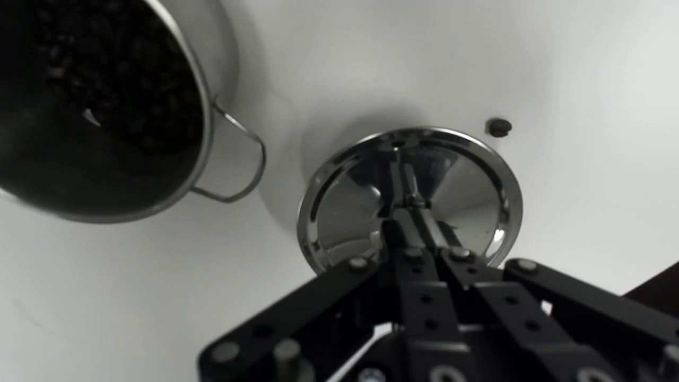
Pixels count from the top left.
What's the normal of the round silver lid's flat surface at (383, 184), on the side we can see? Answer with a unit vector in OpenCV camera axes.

[-0.07, 0.38, -0.92]

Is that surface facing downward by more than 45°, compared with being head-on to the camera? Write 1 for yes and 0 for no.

0

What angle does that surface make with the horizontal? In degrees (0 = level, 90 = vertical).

12°

